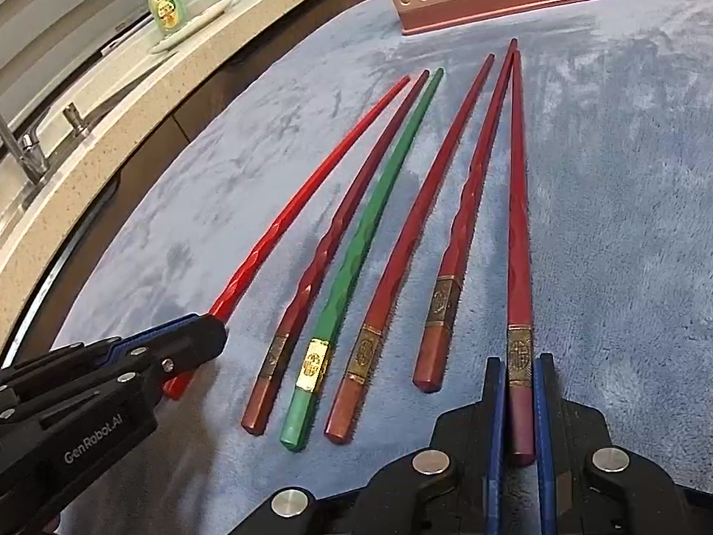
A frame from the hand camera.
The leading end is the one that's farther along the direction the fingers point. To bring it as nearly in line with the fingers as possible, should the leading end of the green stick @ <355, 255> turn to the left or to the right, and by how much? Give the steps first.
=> Ends: upper <442, 68>; lower <289, 449>
Axis, lower to upper (right, down, forward): [0.30, -0.76, 0.57]
Fingers: [0.34, -0.27, 0.90]
Result: Turn it to the left by 5 degrees
